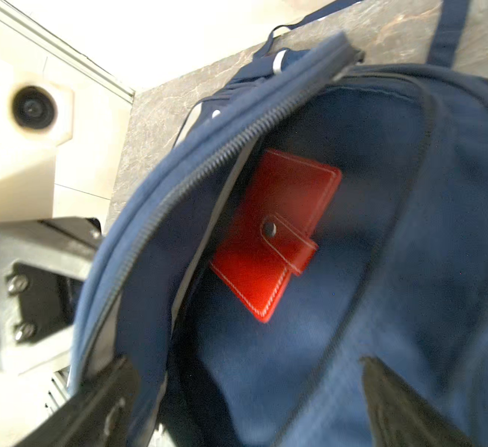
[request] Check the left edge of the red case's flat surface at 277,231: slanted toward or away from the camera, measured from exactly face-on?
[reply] away
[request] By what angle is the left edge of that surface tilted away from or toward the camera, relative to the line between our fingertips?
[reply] 41° away
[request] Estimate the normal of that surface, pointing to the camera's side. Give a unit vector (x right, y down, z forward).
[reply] (-0.69, -0.22, -0.69)
